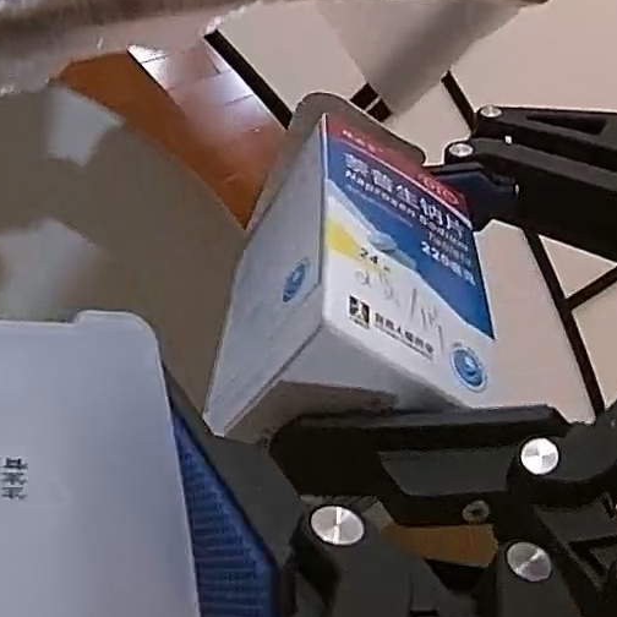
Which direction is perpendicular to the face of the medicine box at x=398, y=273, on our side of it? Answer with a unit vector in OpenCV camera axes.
x=0.55, y=-0.63, z=-0.56
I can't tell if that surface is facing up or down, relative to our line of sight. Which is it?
up
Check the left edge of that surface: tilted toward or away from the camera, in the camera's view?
toward the camera
